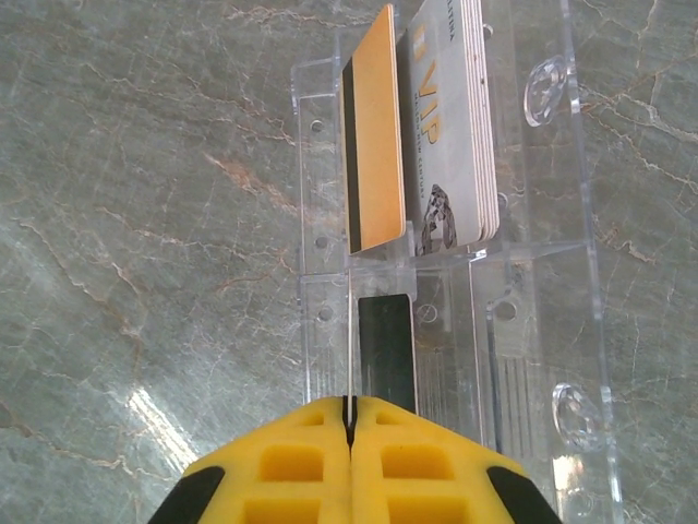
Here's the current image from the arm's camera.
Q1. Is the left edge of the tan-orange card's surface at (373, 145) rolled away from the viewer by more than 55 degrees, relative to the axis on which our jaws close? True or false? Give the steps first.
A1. Normal (right, down, forward): (-0.93, 0.00, -0.36)
Line between the fingertips: (1.00, 0.00, -0.01)
Result: true

